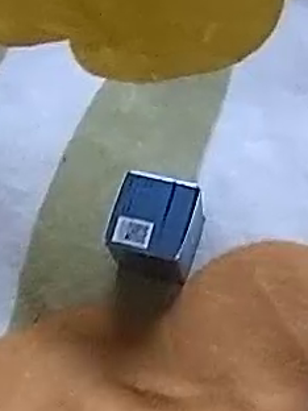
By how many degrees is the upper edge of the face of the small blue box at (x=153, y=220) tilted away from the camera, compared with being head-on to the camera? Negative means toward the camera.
23

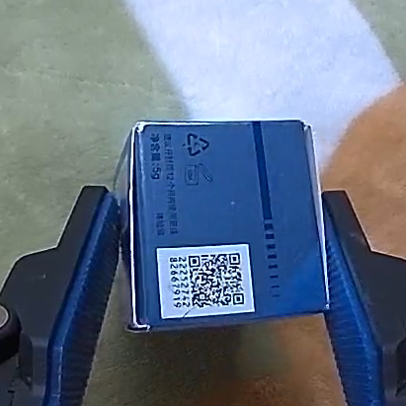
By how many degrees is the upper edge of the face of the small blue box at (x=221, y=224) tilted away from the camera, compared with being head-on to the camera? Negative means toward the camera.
10

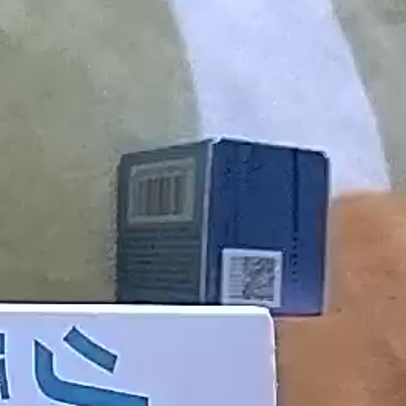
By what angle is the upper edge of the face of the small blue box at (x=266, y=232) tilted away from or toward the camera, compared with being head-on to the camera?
away by 3°

